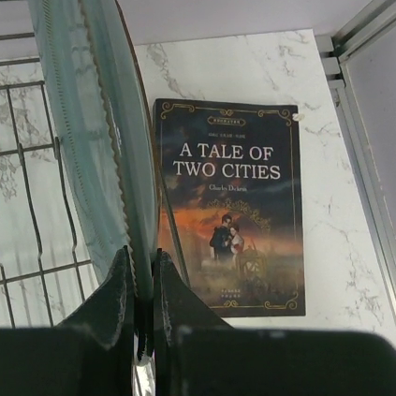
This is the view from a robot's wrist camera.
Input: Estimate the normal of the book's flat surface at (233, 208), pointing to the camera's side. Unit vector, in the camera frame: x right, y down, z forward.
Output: [0.25, -0.17, -0.95]
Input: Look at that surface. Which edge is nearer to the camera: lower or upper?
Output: The lower edge.
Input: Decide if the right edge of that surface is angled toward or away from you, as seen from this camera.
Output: Away from me.
